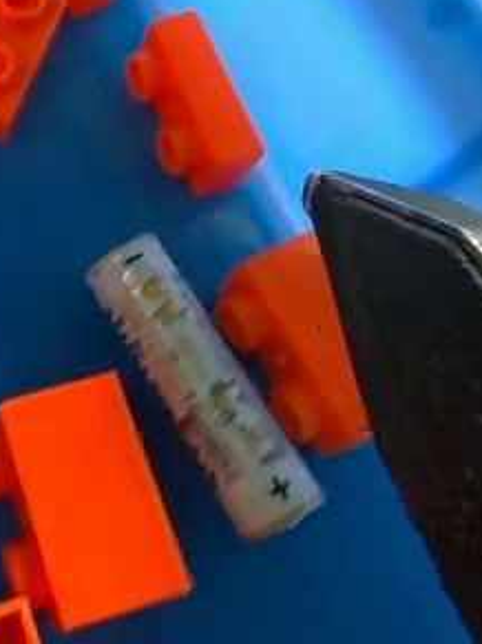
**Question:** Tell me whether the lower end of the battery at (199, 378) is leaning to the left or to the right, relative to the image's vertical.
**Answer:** To the right.

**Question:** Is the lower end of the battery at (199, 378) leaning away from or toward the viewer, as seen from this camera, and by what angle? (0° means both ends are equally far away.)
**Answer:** 0°.

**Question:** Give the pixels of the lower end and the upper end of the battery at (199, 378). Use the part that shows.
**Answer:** (288, 526) and (120, 246)

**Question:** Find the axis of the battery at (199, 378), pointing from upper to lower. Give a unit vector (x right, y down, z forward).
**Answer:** (0.51, 0.86, -0.03)

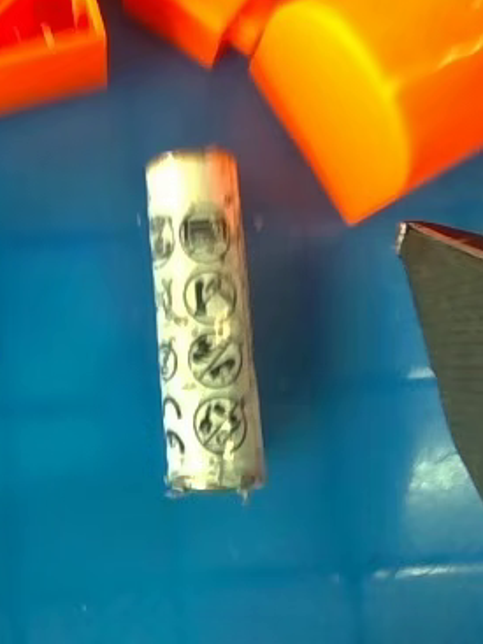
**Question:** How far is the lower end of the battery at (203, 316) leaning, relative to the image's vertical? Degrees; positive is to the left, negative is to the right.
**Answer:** -5

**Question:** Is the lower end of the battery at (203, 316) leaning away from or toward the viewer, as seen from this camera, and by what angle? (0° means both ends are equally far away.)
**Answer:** 0°.

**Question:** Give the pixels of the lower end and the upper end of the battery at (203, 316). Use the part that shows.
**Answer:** (217, 493) and (189, 149)

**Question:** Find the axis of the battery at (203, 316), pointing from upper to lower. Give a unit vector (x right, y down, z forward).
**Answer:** (0.07, 1.00, 0.01)

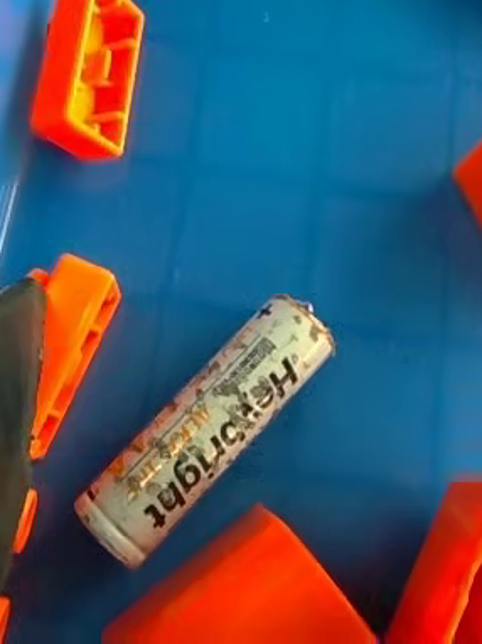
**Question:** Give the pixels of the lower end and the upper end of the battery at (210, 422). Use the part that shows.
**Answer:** (97, 539) and (315, 313)

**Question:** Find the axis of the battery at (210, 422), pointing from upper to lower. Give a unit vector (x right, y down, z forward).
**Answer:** (-0.69, 0.70, -0.19)

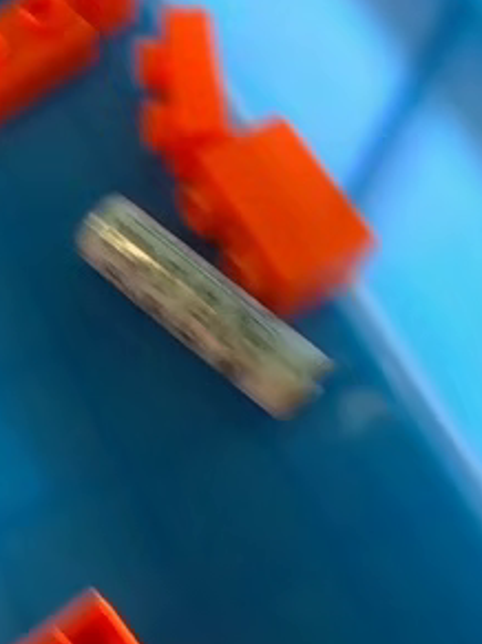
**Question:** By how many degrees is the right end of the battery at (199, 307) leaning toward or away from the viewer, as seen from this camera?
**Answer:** 13° toward the viewer.

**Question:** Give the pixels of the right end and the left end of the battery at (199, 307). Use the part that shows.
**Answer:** (311, 402) and (88, 213)

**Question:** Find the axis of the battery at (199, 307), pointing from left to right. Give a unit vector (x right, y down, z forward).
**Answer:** (0.75, 0.64, -0.18)

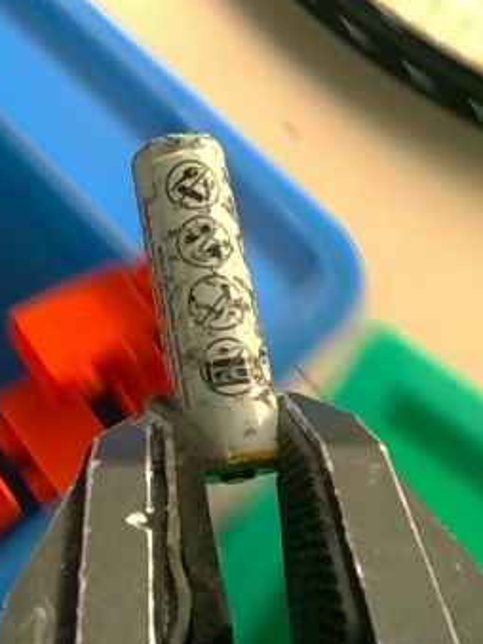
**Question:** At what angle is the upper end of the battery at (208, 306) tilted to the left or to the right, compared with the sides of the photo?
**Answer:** 12° to the left.

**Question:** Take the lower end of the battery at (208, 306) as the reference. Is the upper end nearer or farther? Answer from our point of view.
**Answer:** Farther.

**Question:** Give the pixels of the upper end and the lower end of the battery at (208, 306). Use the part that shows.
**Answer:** (170, 135) and (245, 475)

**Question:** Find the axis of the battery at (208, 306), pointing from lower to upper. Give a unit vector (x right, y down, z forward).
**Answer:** (-0.21, -0.91, 0.36)

